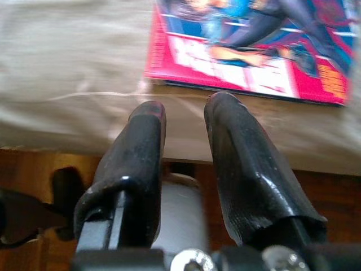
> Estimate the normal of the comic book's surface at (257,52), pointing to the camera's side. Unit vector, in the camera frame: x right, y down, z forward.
(-0.04, 0.01, -1.00)
